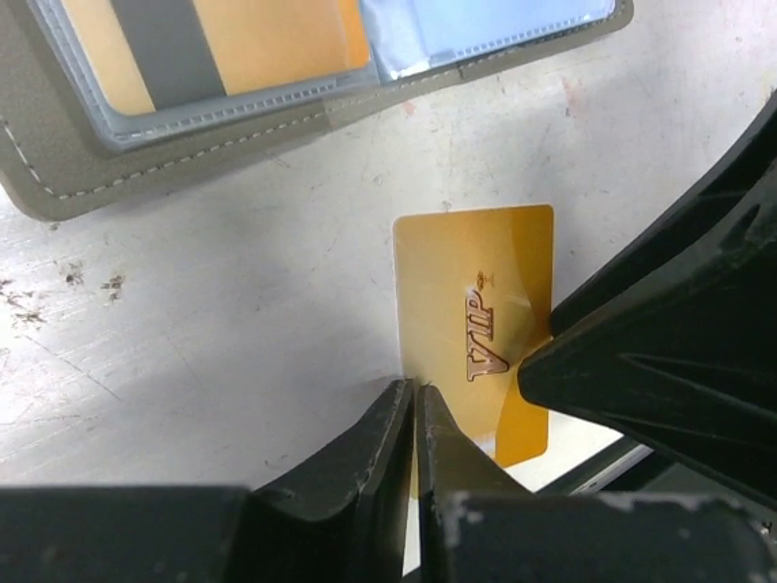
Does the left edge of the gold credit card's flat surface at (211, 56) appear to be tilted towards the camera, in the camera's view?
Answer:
yes
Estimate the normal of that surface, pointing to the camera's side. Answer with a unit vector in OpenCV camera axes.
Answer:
[0.69, 0.11, -0.71]
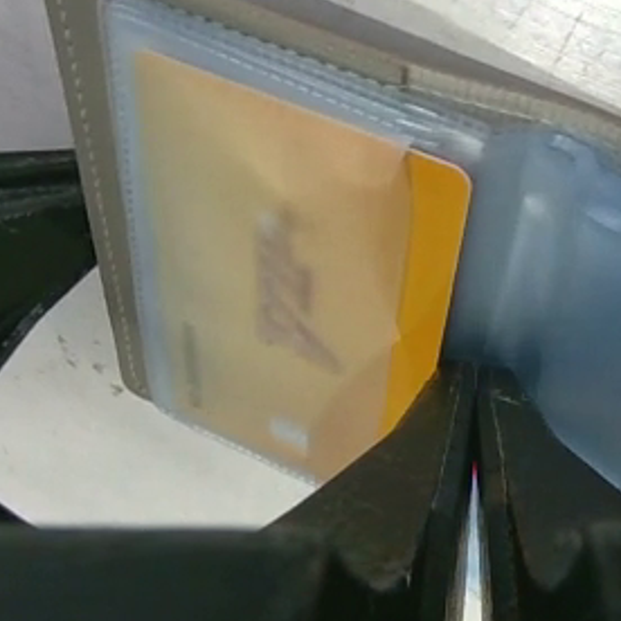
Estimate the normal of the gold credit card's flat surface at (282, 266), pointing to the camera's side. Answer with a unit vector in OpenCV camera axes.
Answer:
[-0.54, 0.57, -0.62]
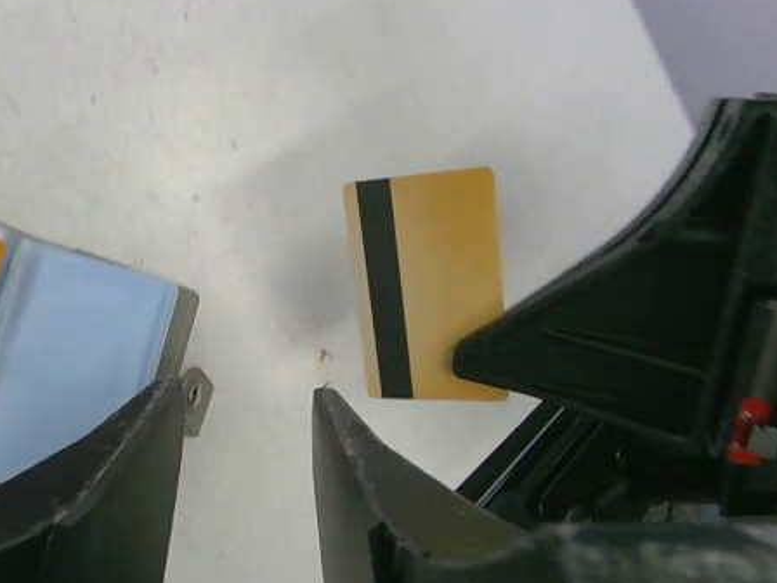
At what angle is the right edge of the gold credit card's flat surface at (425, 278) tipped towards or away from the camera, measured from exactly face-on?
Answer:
towards the camera by 1°
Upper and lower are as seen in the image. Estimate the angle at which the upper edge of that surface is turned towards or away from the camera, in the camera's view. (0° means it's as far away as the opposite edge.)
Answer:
towards the camera by 17°
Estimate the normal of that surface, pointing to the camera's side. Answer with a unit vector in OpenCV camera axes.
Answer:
[-0.06, 0.31, -0.95]
